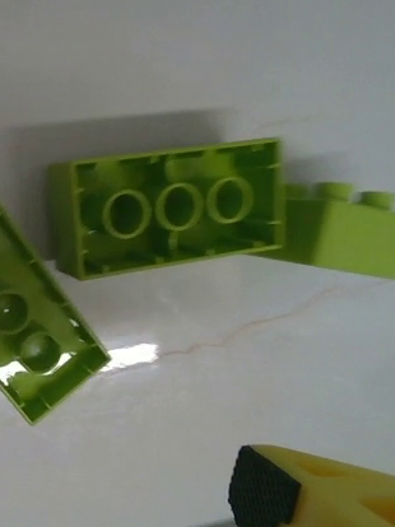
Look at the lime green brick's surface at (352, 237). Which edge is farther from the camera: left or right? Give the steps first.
Normal (right, down, forward): [0.58, 0.16, -0.80]
Result: The right edge.

